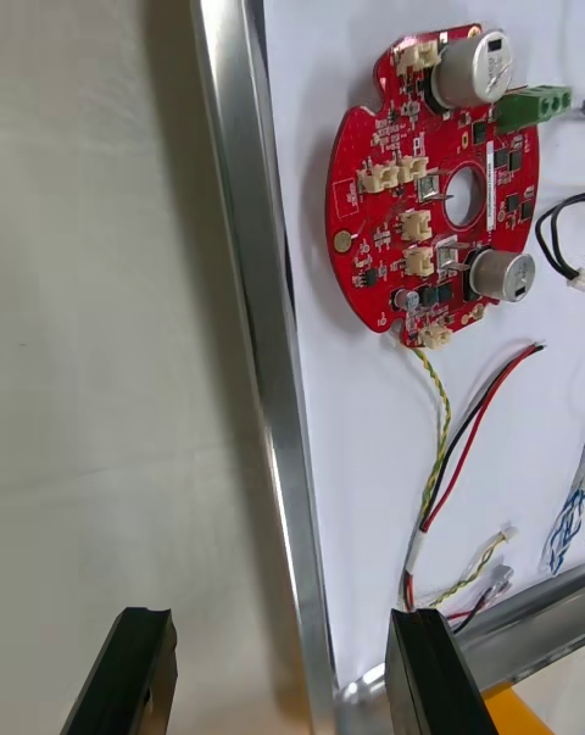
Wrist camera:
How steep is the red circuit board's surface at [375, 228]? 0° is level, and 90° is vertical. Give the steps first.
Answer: Normal (right, down, forward): (0.42, 0.31, -0.85)
Up: (0.39, 0.36, -0.85)
Result: 4°
